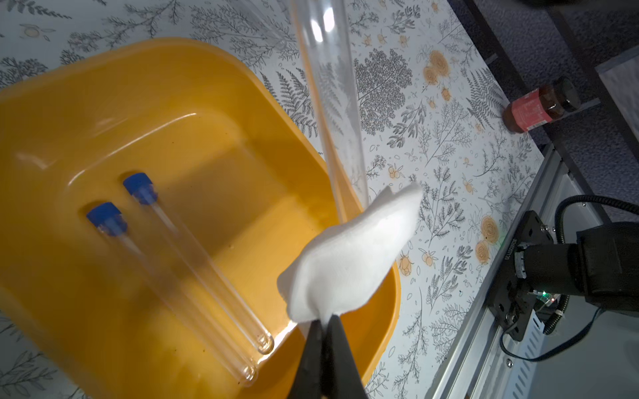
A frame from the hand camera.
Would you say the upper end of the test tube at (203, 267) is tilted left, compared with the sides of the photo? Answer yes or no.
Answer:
yes
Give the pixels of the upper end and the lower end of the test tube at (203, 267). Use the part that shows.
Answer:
(130, 175) and (270, 351)
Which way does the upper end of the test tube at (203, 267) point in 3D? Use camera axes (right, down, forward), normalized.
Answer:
(-0.61, -0.79, -0.09)
